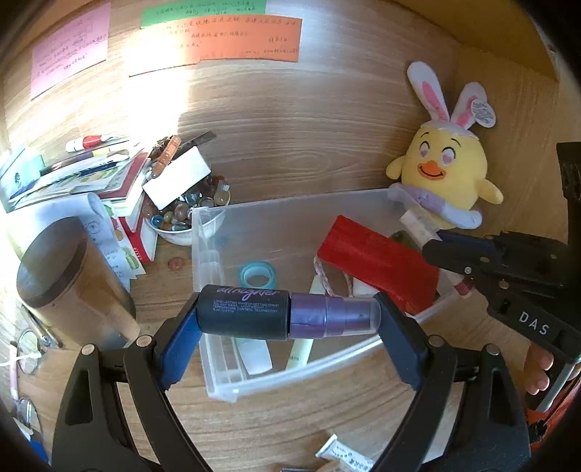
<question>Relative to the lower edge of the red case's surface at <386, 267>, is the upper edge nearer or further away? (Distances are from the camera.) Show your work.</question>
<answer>Normal (right, down, forward): (-0.06, -0.53, -0.85)
Result: Further away</answer>
